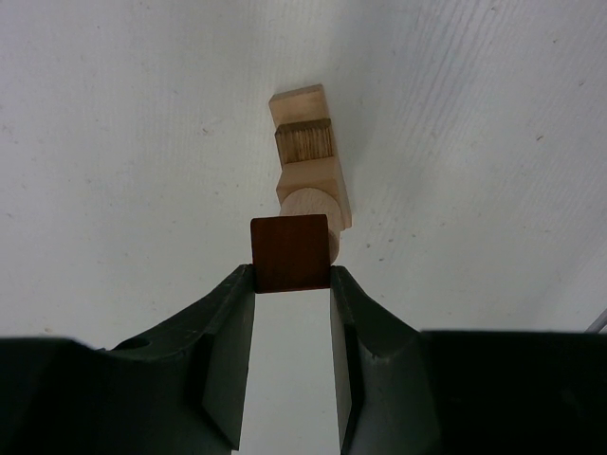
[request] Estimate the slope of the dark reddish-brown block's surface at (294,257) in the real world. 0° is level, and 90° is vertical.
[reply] 30 deg
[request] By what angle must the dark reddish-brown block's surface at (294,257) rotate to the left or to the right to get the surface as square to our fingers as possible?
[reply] turn it 2 deg to the left
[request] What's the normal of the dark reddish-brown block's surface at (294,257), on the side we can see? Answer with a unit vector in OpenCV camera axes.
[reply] [0.03, 0.06, -1.00]
